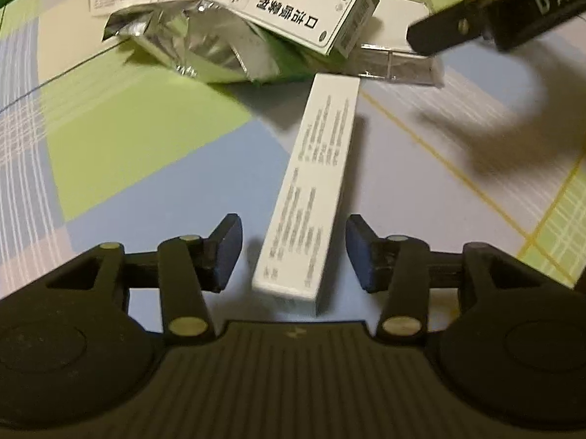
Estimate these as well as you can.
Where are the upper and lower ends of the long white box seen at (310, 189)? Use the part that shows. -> (335, 73) and (282, 305)
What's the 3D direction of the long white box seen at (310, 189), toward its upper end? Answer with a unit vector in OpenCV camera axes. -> x=0.21, y=-0.85, z=0.48
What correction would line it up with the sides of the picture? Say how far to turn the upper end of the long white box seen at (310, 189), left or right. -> turn it 13 degrees left
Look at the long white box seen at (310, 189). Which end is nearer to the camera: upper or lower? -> the lower end
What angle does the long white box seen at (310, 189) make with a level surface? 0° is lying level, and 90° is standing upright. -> 5 degrees
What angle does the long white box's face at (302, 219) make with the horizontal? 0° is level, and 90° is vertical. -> 5 degrees
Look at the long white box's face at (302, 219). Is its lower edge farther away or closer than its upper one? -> closer
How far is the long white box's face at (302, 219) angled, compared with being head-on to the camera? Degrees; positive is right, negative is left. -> -3
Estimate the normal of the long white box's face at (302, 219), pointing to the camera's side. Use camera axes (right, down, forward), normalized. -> x=-0.07, y=-0.49, z=-0.87
